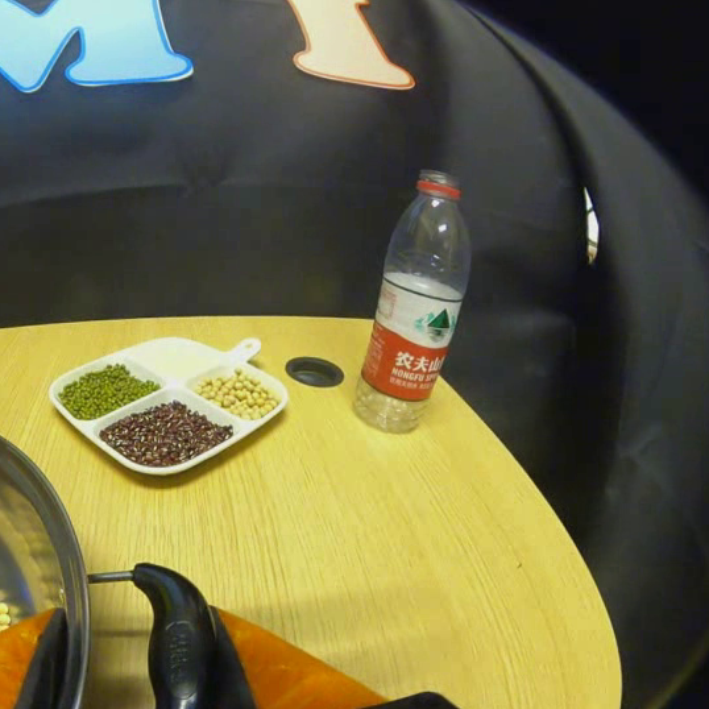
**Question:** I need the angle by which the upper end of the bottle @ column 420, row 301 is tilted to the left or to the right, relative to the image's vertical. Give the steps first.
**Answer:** Ends: upper column 437, row 171; lower column 381, row 428
Result: To the right by 12°

